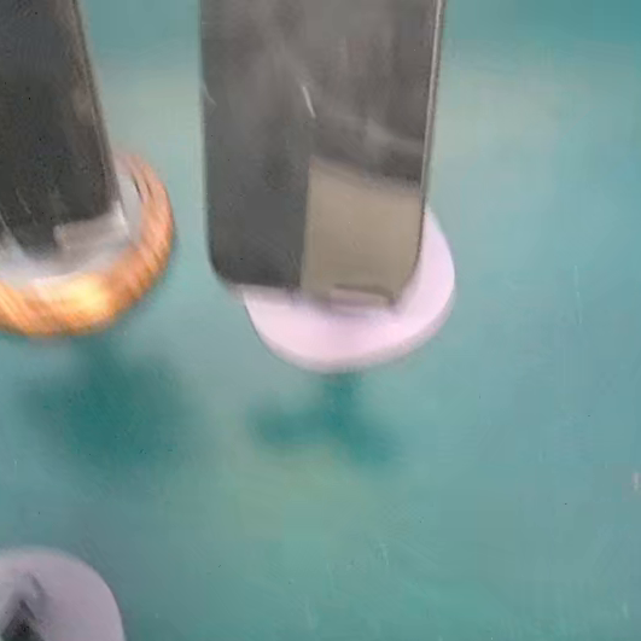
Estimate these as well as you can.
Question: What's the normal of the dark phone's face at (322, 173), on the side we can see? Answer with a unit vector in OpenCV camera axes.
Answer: [-0.16, 0.23, -0.96]

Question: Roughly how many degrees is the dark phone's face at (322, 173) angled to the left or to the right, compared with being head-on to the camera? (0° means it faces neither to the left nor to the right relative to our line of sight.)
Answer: 9° left

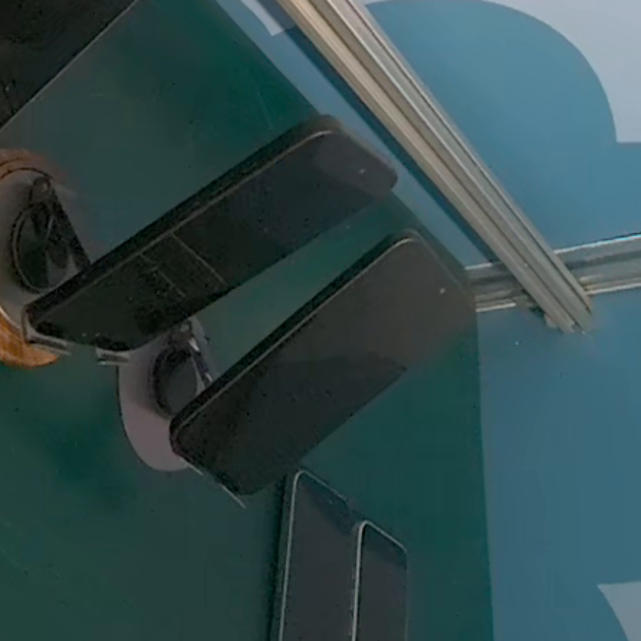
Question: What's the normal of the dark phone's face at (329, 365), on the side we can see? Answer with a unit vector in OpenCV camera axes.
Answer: [0.35, 0.64, -0.69]

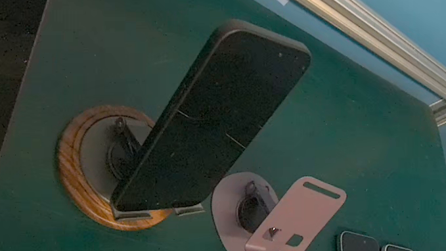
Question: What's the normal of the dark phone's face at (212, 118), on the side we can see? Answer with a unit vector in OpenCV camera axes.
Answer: [0.36, 0.73, -0.57]

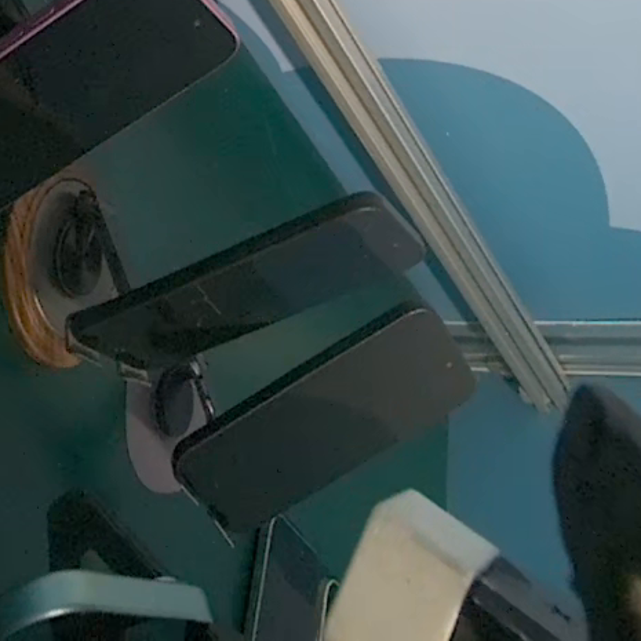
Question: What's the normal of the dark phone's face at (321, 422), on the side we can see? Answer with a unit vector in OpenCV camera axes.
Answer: [0.30, 0.64, -0.71]

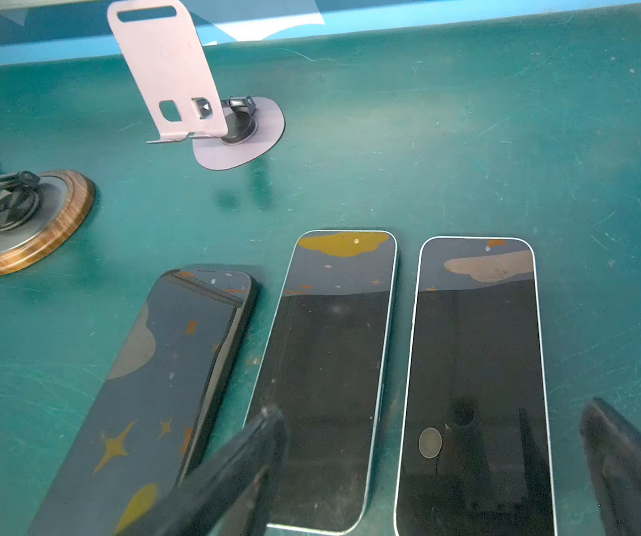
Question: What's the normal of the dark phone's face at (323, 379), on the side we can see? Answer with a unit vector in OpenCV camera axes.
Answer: [-0.37, -0.42, -0.83]

